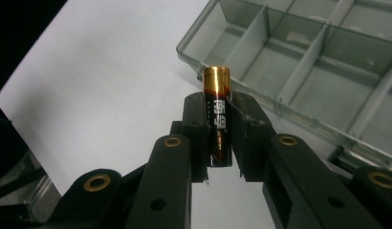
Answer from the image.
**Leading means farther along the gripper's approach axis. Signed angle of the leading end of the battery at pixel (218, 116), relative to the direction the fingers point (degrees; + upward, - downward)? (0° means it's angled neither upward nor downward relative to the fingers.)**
69

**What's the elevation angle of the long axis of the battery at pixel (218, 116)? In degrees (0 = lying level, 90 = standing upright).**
15°

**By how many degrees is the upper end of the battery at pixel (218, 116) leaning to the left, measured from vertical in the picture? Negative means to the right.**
5

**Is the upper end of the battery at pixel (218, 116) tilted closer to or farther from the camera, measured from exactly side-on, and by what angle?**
2° farther from the camera

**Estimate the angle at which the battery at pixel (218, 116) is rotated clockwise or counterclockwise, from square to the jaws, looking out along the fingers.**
5° counterclockwise

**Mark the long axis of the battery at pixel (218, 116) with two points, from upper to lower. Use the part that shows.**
(214, 66) and (222, 166)

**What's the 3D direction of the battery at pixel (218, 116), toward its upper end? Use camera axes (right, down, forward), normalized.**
[-0.07, -1.00, 0.06]

